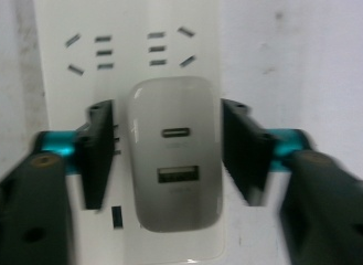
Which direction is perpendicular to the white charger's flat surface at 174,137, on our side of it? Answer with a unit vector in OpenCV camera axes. (0.08, 0.10, -0.99)
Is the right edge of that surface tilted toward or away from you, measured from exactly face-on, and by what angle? 3 deg away.
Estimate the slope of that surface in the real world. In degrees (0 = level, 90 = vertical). 5 deg.
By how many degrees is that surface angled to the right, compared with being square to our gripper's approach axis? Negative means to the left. -4
